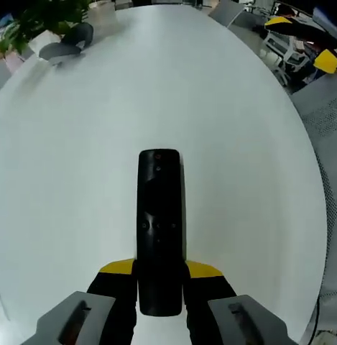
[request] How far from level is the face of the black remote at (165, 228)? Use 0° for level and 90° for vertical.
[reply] 4 deg.
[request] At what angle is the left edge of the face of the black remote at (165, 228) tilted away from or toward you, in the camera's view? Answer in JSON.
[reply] {"direction": "toward", "degrees": 3}
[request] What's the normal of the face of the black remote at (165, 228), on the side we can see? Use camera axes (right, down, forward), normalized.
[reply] (0.06, -0.34, -0.94)
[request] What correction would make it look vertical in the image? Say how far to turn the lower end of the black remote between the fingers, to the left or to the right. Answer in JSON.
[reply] {"turn": "left", "degrees": 2}
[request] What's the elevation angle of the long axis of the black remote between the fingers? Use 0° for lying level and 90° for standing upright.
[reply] 1 deg.
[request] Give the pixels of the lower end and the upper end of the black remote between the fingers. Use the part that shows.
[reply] (162, 315) and (157, 149)
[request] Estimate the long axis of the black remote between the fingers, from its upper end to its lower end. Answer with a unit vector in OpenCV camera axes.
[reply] (0.04, 0.94, -0.34)
